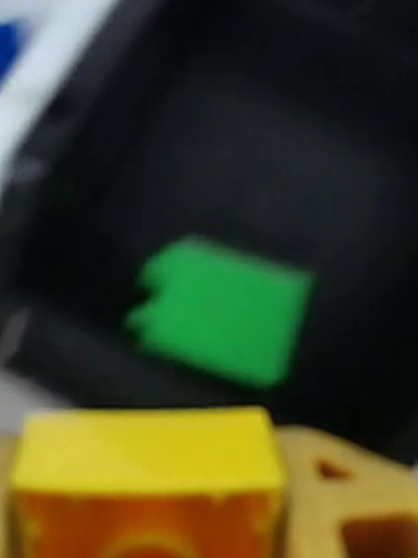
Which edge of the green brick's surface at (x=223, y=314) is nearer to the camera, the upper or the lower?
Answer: the lower edge
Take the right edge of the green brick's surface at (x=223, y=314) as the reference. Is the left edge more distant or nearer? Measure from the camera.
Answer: nearer
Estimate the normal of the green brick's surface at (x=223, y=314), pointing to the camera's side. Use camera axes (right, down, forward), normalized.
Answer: (0.13, -0.20, -0.97)
